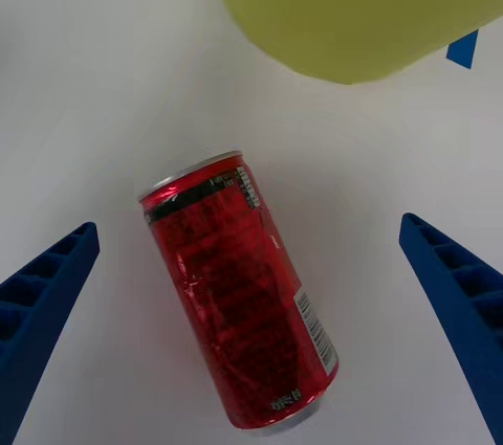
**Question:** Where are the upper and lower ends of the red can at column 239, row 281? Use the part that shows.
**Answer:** column 195, row 165 and column 294, row 424

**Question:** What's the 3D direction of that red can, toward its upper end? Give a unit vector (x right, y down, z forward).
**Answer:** x=-0.38, y=-0.92, z=-0.06

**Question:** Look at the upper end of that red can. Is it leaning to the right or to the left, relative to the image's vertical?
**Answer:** to the left

